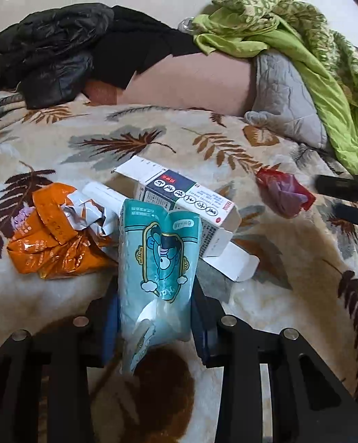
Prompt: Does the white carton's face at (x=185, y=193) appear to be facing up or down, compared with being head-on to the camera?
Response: Up

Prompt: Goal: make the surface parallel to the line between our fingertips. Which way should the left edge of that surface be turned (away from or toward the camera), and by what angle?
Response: Turn it away from the camera by 4°

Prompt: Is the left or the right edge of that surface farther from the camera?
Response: Right

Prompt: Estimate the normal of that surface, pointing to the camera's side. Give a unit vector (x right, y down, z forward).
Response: x=0.16, y=-0.67, z=-0.72

